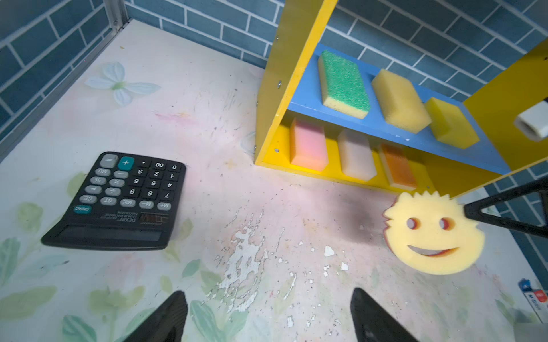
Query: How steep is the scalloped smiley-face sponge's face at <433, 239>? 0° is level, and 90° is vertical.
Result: 44 deg
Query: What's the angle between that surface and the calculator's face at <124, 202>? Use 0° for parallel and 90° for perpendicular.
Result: 50 deg
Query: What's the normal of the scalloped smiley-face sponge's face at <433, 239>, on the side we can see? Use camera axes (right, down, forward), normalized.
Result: [-0.27, -0.13, -0.96]
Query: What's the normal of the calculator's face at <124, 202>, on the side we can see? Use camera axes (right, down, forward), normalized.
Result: [0.34, -0.65, -0.68]
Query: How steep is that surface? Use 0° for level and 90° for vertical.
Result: 8 deg
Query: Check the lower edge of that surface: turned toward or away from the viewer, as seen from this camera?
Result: Toward
